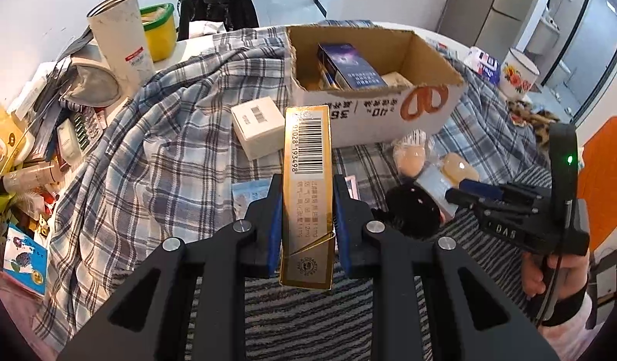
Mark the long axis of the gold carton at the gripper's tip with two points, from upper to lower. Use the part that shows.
(307, 105) and (305, 290)
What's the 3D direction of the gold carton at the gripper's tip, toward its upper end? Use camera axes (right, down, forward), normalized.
[0.01, -0.99, 0.15]
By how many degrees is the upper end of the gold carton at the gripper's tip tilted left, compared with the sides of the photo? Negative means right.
-1
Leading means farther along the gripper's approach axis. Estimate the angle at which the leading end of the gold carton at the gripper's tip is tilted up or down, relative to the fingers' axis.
52 degrees up
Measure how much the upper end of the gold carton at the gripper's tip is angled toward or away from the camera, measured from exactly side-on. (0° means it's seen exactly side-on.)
5 degrees away from the camera
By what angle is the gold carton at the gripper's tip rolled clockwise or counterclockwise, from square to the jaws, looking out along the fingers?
1 degree clockwise
